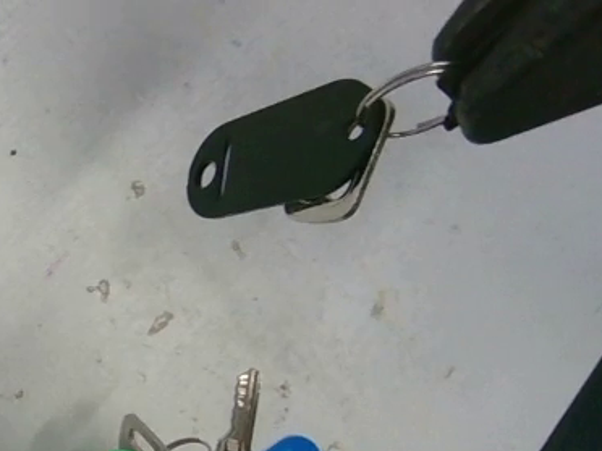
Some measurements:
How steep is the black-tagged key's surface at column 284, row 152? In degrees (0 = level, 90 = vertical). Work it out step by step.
Normal (right, down, forward): x=-0.59, y=-0.08, z=-0.81
Up: x=0.69, y=-0.25, z=-0.67
Result: 81°
